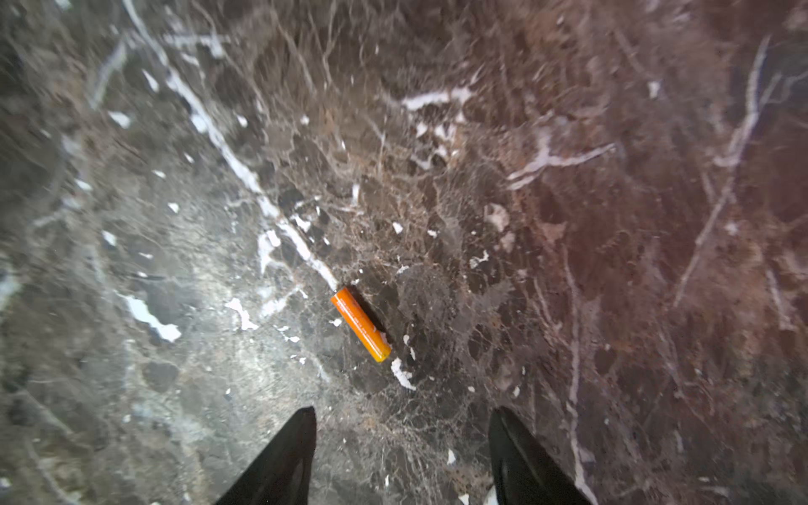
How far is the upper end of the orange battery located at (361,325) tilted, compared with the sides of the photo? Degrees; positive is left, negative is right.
38

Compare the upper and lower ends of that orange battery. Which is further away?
Lower.

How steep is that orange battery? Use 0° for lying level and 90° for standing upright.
1°.

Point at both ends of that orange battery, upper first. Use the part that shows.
(336,293) and (386,357)

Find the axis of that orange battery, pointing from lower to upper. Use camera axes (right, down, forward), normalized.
x=-0.61, y=-0.78, z=-0.10

